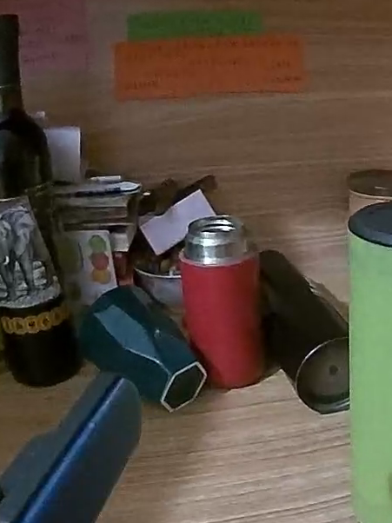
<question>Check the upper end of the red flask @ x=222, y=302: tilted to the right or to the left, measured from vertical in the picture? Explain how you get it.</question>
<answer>Ends: upper x=209, y=215; lower x=238, y=388
Result: Left</answer>
